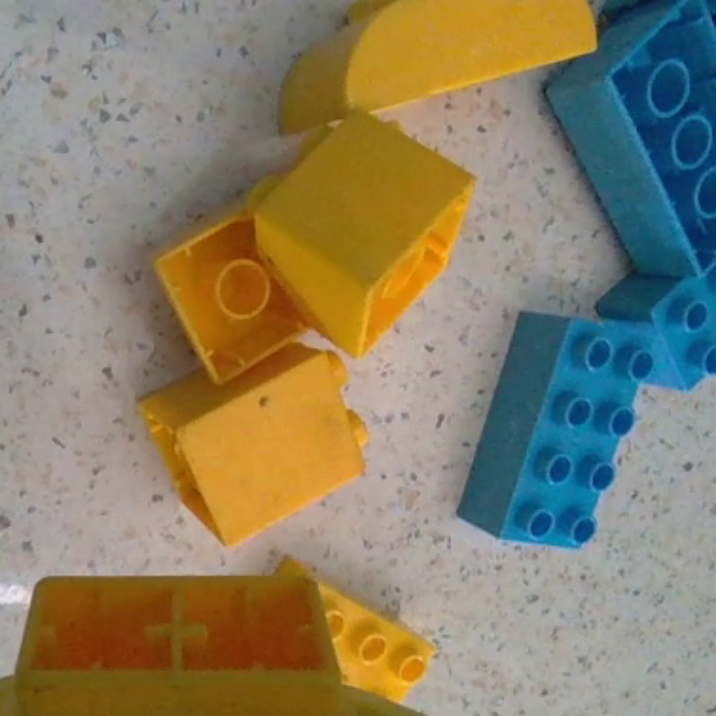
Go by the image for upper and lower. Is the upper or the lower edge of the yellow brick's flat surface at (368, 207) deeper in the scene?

The upper edge.

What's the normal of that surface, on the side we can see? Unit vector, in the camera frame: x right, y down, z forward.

x=0.05, y=-0.39, z=-0.92

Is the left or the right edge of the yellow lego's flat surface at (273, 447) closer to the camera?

The left edge.

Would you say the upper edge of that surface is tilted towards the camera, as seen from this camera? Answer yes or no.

Yes.

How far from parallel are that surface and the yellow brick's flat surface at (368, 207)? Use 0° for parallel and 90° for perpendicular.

41 degrees.

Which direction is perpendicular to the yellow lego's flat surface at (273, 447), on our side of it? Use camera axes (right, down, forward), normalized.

x=0.51, y=0.15, z=-0.85

